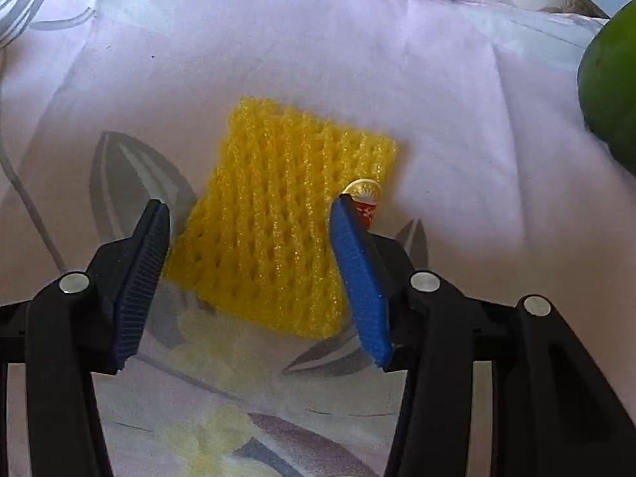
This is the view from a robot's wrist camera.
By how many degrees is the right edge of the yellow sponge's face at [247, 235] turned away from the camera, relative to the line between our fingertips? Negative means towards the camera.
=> -5
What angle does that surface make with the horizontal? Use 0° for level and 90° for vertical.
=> 5°
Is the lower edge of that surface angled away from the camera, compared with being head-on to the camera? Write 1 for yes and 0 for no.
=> 0
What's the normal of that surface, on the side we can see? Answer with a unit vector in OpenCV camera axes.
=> [0.07, -0.25, -0.96]
